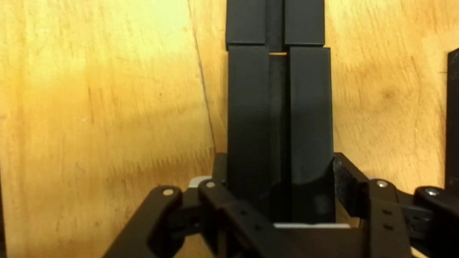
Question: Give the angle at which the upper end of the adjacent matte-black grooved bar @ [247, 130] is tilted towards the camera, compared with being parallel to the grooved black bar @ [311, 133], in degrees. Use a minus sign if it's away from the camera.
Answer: 0

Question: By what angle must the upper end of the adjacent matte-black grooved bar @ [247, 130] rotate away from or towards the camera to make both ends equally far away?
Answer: Turn it 8 degrees towards the camera

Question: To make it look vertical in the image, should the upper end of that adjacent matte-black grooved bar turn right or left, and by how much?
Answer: Turn it 2 degrees right

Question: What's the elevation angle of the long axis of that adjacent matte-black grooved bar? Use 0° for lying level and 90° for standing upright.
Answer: 0 degrees

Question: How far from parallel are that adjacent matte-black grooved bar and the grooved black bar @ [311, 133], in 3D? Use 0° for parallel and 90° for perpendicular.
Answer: 1 degree

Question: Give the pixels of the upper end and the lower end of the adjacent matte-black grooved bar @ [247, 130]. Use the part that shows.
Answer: [245, 44] and [250, 216]

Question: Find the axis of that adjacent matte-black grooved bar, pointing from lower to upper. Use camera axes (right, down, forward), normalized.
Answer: (-0.02, -0.99, 0.13)

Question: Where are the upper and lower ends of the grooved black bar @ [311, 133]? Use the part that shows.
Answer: [307, 45] and [315, 223]

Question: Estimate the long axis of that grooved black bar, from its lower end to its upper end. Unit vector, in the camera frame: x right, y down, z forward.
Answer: (-0.01, -0.99, 0.13)

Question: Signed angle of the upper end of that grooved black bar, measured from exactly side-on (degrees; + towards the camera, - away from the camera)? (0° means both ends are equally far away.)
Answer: -7

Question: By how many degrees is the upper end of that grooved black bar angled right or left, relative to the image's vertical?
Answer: 3 degrees left

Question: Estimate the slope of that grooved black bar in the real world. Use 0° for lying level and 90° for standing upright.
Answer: 0 degrees

